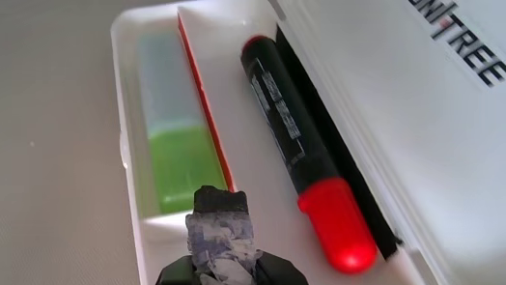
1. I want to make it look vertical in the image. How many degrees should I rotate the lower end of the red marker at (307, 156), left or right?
Turn it left by 25 degrees
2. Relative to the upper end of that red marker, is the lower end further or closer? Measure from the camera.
Closer
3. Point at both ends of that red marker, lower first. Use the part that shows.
(361, 272) and (250, 39)
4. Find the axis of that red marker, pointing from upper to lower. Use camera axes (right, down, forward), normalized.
x=0.29, y=0.72, z=-0.63
